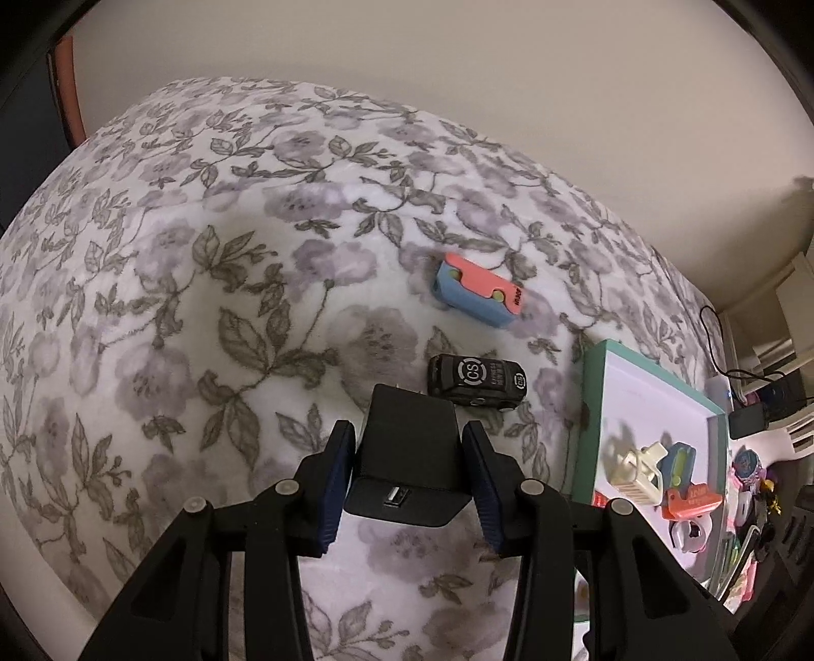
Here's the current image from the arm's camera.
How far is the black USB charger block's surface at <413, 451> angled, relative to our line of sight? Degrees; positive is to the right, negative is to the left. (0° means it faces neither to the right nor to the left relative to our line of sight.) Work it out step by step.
Normal (right, down, forward): (0.18, -0.71, -0.68)
Result: 13
